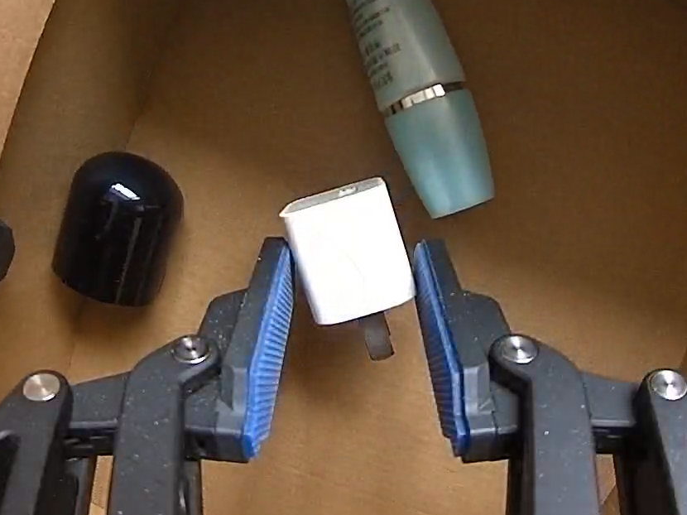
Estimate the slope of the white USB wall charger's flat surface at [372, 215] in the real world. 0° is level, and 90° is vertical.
15°

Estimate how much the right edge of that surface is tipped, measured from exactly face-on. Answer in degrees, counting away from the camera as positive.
5

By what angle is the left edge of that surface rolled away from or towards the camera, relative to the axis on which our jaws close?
towards by 3°

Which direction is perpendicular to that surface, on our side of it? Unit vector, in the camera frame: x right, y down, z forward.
[0.04, 0.01, -1.00]

